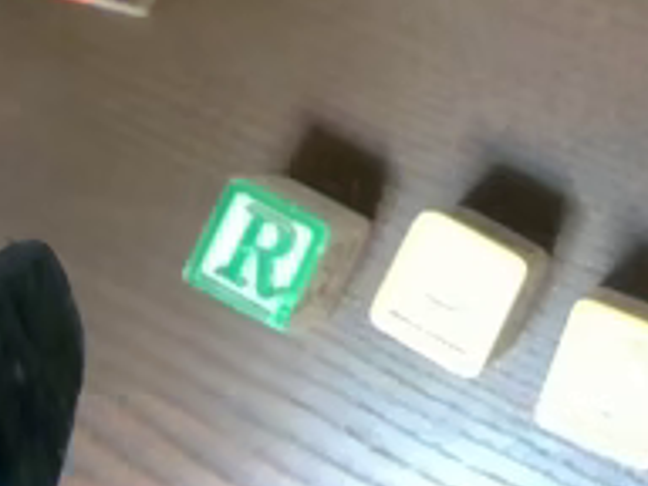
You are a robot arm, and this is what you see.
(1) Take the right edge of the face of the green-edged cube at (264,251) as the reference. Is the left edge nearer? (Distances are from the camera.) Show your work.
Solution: Normal (right, down, forward): [-0.36, 0.06, -0.93]
Result: No.
